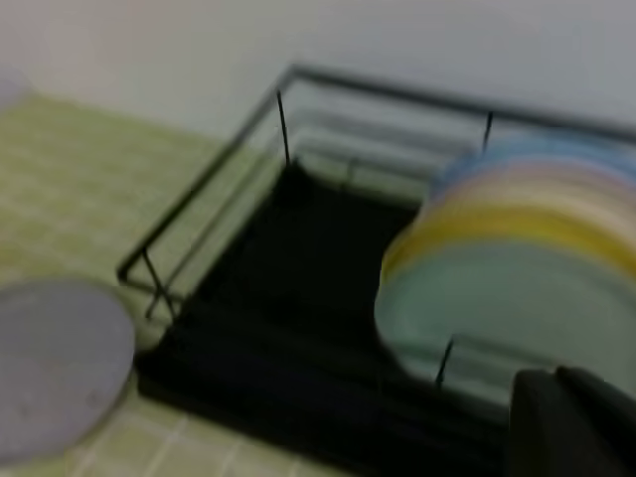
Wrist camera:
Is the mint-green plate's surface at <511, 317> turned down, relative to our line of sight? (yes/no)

yes

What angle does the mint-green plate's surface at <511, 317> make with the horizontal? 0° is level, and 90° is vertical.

72°

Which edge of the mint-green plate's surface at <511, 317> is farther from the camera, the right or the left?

left

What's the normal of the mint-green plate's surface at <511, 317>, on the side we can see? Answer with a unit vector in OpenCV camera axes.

(-0.46, 0.43, -0.77)

